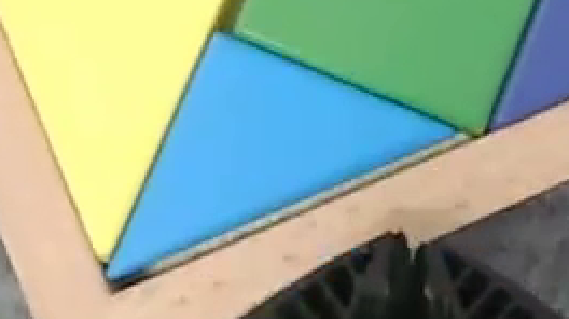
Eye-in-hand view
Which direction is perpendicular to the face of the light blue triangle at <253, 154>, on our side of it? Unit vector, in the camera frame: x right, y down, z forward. [-0.09, -0.03, -1.00]
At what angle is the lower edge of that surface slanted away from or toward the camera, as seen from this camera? toward by 2 degrees
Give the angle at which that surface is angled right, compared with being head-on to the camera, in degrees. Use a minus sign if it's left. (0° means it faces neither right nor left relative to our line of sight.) -7
